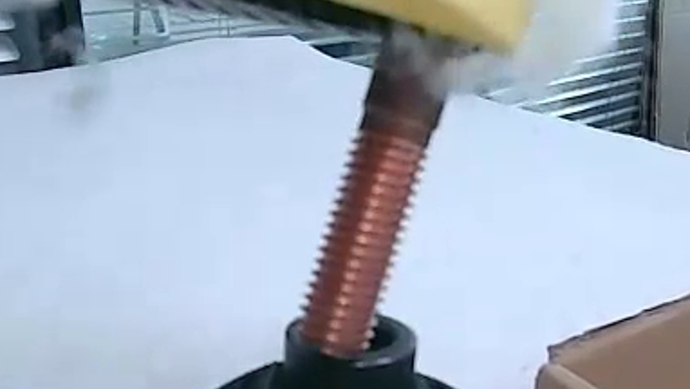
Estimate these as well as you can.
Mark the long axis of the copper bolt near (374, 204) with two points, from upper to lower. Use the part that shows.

(418, 50) and (330, 354)

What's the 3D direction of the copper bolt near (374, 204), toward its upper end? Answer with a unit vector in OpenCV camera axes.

x=0.26, y=-0.93, z=-0.26

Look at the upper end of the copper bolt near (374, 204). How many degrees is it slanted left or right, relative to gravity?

14° right.

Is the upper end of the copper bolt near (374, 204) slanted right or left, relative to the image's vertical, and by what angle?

16° right.

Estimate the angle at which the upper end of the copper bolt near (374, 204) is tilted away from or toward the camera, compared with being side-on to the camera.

16° toward.

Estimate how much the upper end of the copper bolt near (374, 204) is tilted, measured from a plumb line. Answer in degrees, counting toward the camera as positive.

-6

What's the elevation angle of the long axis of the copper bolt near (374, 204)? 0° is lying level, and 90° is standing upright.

75°.

